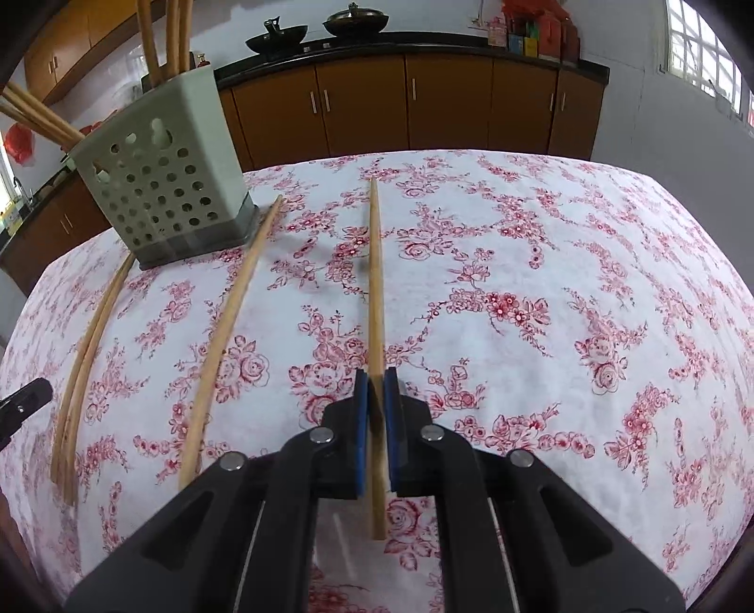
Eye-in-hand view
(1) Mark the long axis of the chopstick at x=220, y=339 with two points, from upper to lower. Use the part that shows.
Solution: x=282, y=195 and x=185, y=490
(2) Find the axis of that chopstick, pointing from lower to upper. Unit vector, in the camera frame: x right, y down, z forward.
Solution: x=0.02, y=-0.79, z=0.62
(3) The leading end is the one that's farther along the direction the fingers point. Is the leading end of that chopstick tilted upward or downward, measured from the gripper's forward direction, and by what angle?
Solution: up by 37°
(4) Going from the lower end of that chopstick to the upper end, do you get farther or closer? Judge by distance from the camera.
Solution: farther
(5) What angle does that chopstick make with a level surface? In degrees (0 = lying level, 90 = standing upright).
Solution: 1°
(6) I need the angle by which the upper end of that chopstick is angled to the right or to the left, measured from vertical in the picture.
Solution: right by 18°
